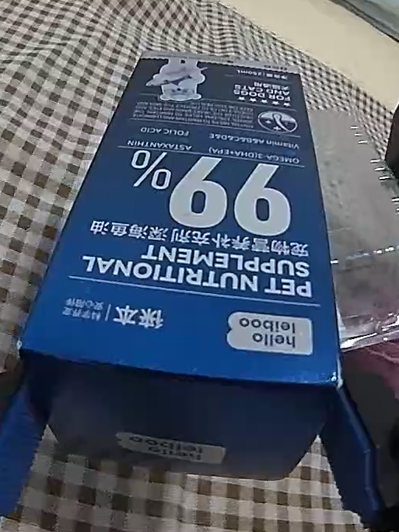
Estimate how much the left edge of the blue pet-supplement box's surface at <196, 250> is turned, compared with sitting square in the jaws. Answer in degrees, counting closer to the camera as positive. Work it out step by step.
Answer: Normal (right, down, forward): [0.05, -0.64, -0.77]
Line between the fingertips: [1.00, 0.00, 0.06]
Result: 0
